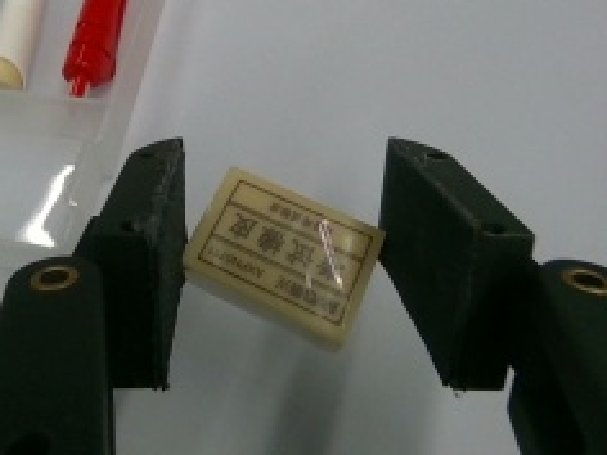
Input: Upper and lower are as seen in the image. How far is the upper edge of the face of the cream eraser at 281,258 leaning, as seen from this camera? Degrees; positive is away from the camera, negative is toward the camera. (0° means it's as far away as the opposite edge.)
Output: 13
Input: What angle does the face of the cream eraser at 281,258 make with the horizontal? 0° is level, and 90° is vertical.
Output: 7 degrees
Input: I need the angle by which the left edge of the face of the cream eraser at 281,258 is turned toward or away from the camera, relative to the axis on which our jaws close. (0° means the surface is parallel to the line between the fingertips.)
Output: 3 degrees away
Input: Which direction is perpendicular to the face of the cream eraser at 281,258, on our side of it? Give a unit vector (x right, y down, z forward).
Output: [0.06, -0.28, -0.96]
